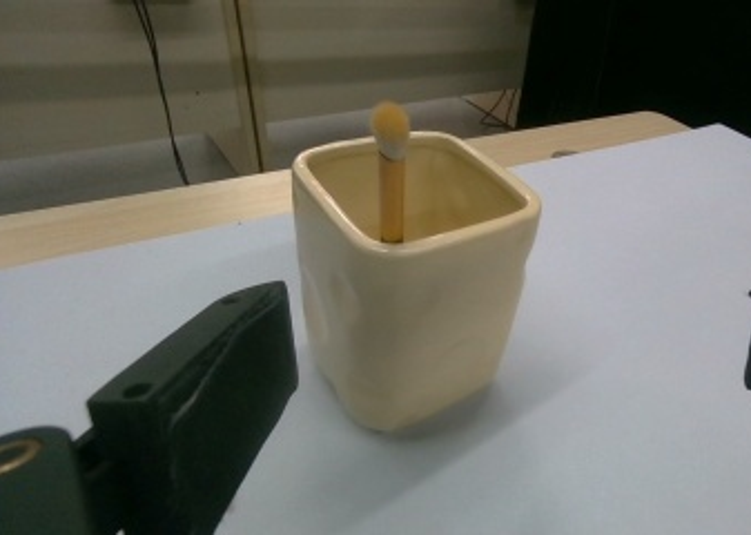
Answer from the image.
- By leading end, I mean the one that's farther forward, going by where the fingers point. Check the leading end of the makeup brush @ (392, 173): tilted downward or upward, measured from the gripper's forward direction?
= down
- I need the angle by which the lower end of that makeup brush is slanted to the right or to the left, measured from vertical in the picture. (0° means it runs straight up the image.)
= 0 deg
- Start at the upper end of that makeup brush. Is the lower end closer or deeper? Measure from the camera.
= deeper
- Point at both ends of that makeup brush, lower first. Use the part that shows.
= (391, 241) and (392, 101)
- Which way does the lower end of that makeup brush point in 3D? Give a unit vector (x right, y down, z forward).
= (0.03, 0.56, 0.83)
